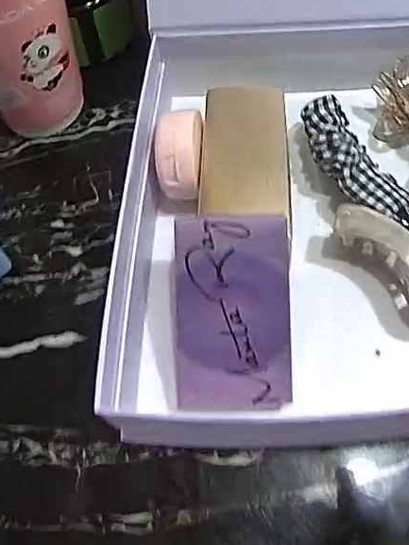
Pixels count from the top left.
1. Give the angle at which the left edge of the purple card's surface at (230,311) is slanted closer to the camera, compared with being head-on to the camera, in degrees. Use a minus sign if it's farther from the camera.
-7
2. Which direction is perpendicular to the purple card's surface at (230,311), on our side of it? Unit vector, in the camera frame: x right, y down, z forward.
[-0.16, 0.05, -0.99]
